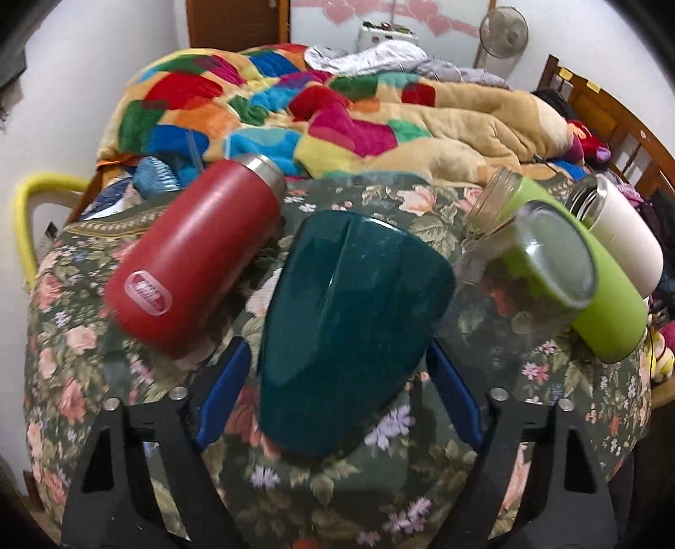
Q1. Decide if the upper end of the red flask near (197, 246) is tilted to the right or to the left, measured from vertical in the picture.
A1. right

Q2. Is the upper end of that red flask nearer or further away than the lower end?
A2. further away

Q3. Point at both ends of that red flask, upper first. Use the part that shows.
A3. (272, 162) and (135, 339)

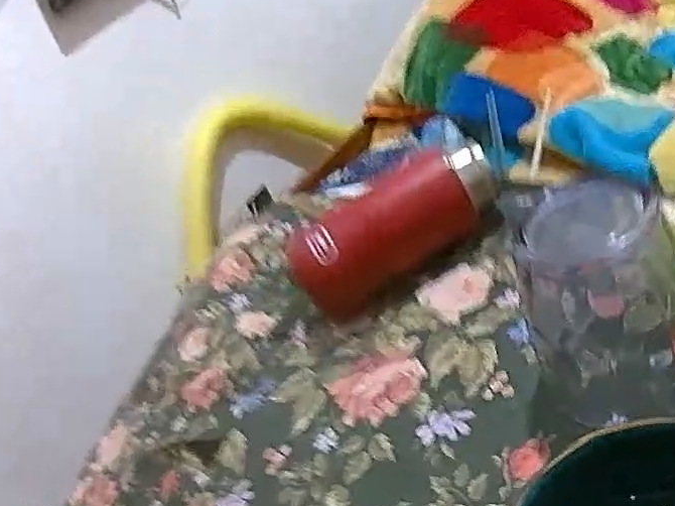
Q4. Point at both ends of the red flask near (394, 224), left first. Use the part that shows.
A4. (304, 294) and (488, 160)

